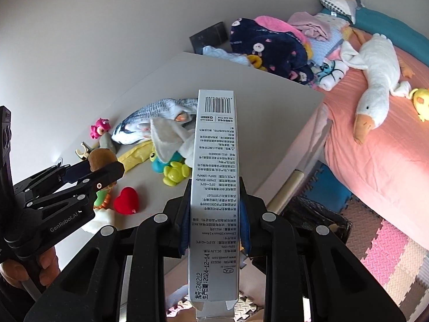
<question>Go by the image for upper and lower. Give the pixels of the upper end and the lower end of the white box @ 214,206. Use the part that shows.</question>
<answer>216,90 and 212,319</answer>
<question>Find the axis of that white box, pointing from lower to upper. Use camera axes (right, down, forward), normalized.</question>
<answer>(0.02, -0.93, 0.36)</answer>
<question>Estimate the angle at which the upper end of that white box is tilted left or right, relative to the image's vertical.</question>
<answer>1 degree right.</answer>
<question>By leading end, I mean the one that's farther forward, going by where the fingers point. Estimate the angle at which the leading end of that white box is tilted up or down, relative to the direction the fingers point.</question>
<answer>47 degrees up.</answer>
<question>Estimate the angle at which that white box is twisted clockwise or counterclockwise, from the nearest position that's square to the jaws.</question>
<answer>1 degree clockwise.</answer>
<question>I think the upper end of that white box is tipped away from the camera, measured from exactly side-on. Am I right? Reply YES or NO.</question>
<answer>YES</answer>
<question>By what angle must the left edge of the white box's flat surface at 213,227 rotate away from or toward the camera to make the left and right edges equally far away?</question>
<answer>Turn it 4 degrees away from the camera.</answer>
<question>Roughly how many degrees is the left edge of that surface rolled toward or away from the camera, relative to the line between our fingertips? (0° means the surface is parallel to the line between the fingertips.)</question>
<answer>4 degrees toward.</answer>
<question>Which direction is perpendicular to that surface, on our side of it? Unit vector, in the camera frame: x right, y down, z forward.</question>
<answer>(0.07, -0.37, -0.93)</answer>
